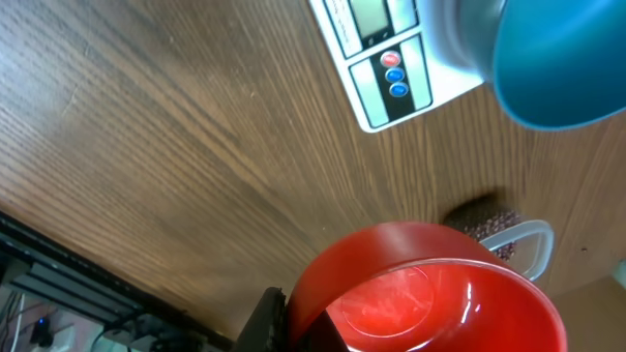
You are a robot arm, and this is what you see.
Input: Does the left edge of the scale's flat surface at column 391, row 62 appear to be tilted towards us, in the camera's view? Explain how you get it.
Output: Normal (right, down, forward): [0.16, 0.70, -0.70]
Result: Yes
